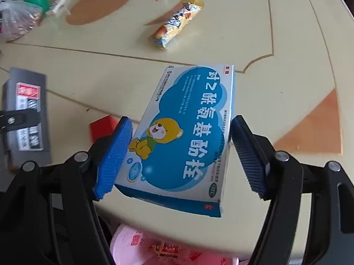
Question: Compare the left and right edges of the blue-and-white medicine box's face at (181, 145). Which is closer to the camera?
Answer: Right.

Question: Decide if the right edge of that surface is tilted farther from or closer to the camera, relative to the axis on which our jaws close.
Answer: Closer.

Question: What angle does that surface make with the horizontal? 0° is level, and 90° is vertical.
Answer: 13 degrees.

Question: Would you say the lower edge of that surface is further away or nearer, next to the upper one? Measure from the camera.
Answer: Nearer.

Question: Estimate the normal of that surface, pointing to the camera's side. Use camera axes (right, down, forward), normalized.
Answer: [-0.22, -0.54, -0.81]

